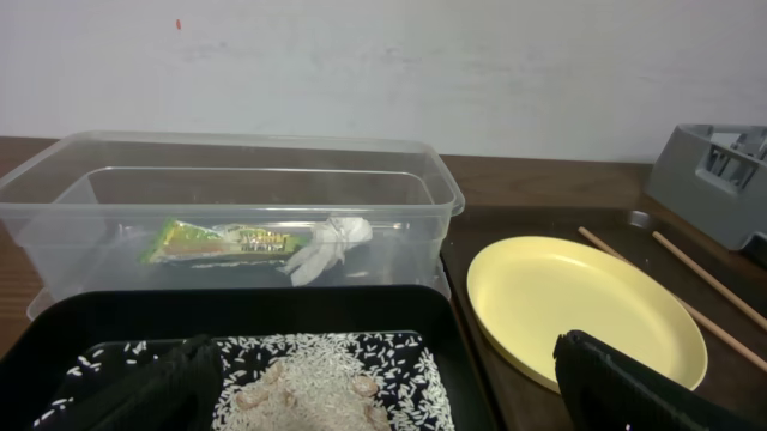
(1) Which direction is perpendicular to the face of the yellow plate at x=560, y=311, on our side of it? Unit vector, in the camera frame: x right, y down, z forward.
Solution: (0.09, -0.83, -0.54)
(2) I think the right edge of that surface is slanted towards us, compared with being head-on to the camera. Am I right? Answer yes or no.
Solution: no
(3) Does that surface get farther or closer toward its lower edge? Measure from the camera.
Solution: closer
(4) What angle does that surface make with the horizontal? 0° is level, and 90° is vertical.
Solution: 2 deg
